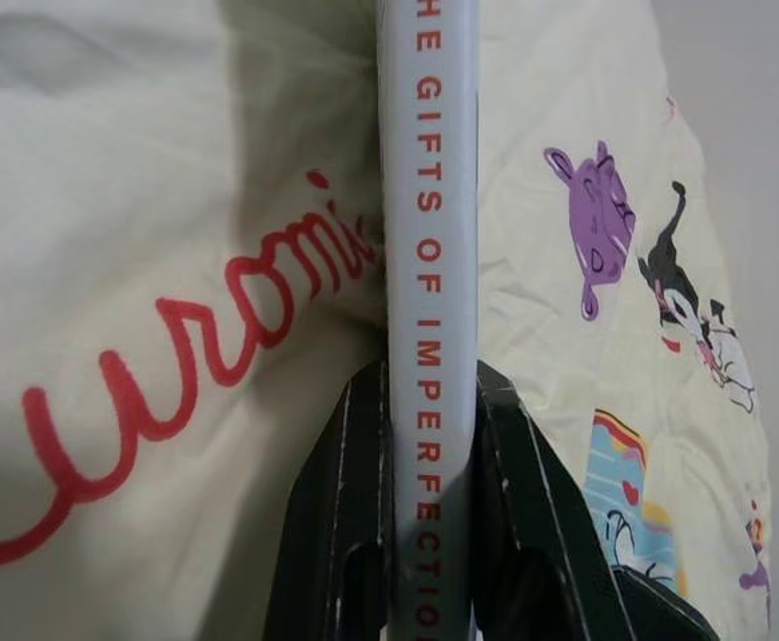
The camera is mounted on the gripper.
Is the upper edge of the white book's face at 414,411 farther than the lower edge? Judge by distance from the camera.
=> nope
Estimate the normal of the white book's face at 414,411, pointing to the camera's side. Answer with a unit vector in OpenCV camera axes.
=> [-0.10, 0.12, -0.99]
